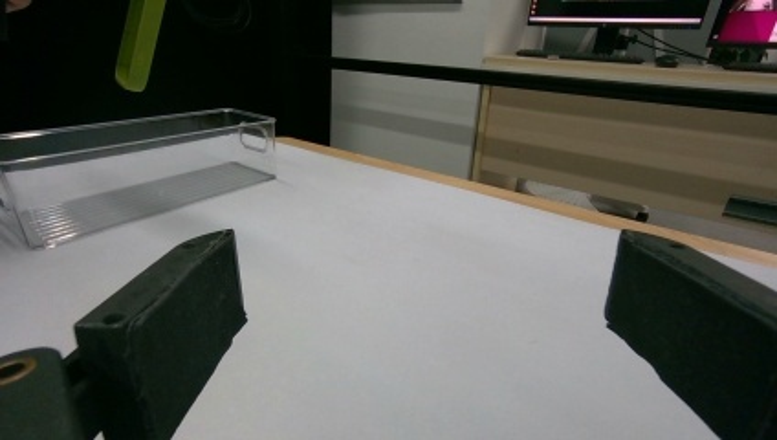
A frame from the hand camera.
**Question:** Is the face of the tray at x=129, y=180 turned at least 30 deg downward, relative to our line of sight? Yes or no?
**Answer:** No.

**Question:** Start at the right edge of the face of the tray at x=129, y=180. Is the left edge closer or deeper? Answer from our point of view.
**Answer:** Closer.

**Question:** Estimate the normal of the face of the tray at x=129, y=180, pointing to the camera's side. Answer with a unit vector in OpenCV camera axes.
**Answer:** (0.81, 0.28, -0.51)

